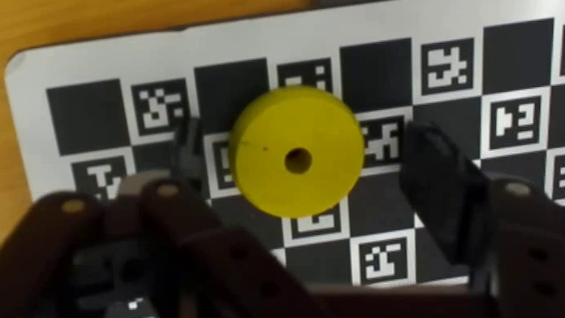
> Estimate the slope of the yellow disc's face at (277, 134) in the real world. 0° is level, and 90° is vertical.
3 deg.
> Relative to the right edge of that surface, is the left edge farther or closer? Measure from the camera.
Closer.
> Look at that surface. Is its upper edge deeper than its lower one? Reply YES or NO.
NO
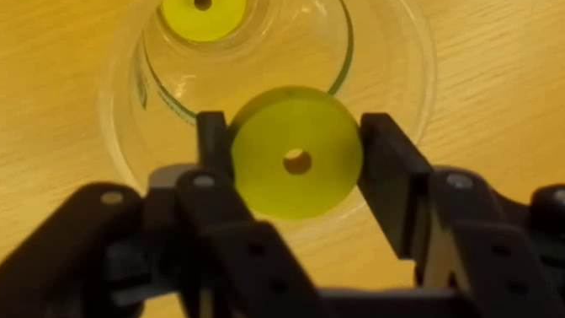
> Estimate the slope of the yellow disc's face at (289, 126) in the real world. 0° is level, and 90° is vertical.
13 deg.
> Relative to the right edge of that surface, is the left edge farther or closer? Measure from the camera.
Closer.
